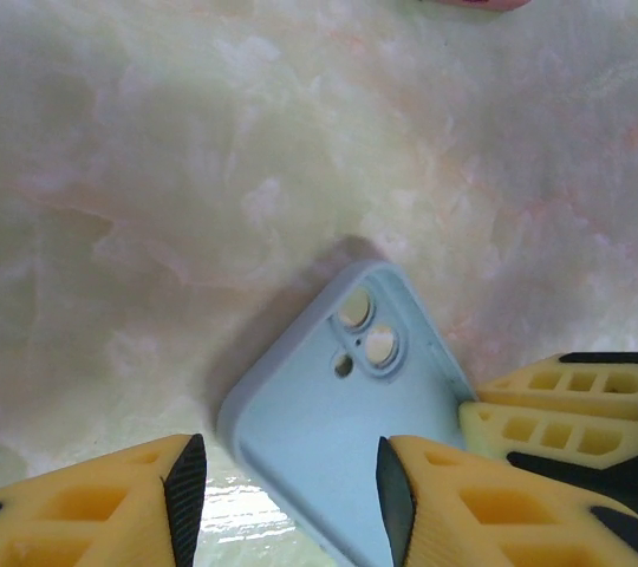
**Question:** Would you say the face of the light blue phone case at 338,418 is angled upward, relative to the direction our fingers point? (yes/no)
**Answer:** Yes.

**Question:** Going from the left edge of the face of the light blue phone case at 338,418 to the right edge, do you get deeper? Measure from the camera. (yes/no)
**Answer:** Yes.

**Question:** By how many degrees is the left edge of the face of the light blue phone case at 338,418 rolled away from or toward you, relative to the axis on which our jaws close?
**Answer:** Toward by 33°.

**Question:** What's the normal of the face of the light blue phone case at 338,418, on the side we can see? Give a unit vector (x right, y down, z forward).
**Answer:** (0.58, 0.05, -0.81)

